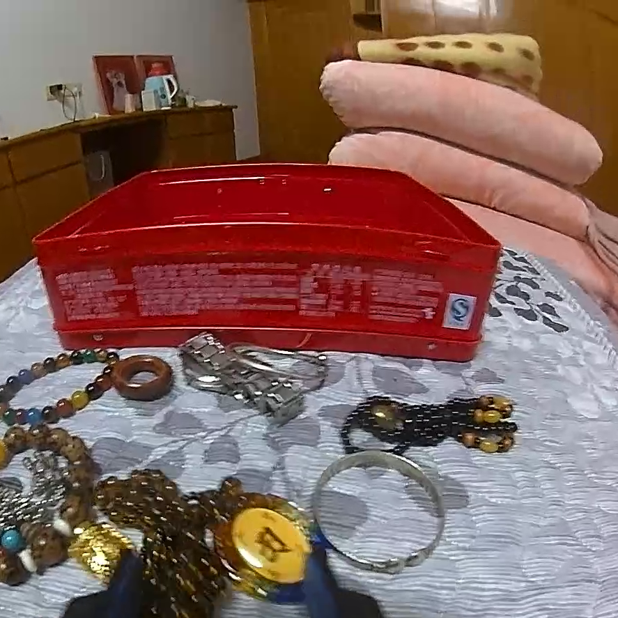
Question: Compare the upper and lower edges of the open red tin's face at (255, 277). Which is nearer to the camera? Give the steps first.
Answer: Normal (right, down, forward): x=0.03, y=0.44, z=-0.90
Result: the upper edge

